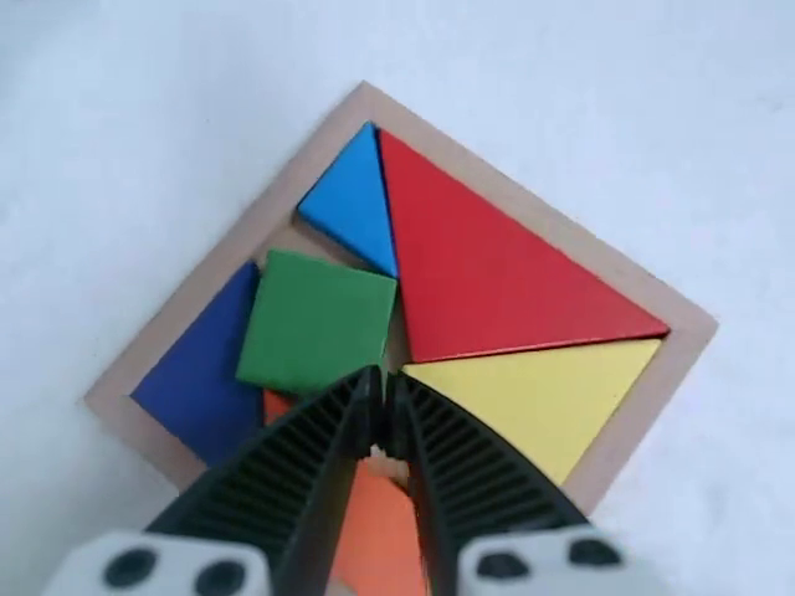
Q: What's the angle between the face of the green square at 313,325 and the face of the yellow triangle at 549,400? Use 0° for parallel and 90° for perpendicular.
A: 1 deg
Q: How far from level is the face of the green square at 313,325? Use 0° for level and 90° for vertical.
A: 1 deg
